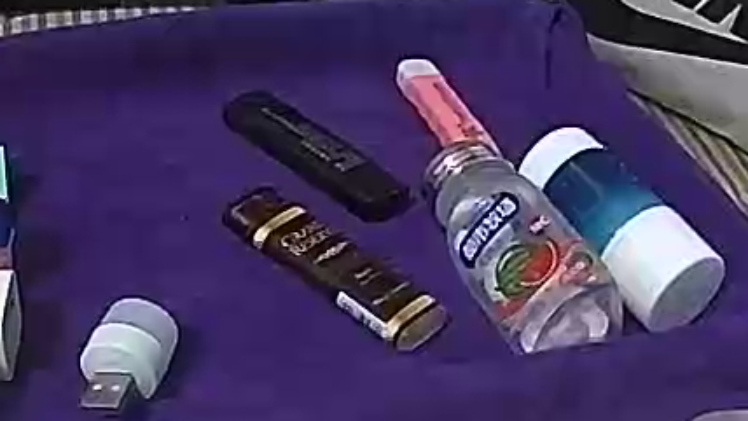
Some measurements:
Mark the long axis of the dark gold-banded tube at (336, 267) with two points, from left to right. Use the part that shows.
(234, 196) and (436, 339)
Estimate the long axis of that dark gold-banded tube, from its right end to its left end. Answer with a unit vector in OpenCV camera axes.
(-0.75, -0.50, 0.43)
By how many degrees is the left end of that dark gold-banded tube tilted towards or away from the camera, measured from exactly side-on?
Away by 26°
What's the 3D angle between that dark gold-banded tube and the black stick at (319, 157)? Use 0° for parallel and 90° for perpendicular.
2°
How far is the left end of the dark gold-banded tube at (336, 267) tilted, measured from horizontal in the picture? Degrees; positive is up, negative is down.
35
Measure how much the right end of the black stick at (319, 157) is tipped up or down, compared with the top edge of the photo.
Down by 33°
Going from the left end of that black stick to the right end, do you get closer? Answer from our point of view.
Yes
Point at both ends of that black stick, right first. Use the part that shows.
(406, 216) and (230, 100)
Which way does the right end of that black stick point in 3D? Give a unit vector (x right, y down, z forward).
(0.73, 0.51, -0.45)
